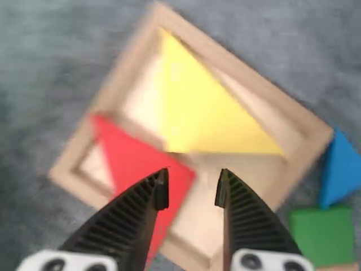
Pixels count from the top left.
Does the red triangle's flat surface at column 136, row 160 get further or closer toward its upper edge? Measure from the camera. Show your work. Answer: Normal (right, down, forward): [-0.03, 0.19, -0.98]
Result: Closer.
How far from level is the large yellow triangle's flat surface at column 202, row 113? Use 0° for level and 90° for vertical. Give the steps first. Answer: Normal (right, down, forward): [-0.03, 0.13, -0.99]
Up: [-0.03, 0.13, -0.99]
Result: 0 degrees.
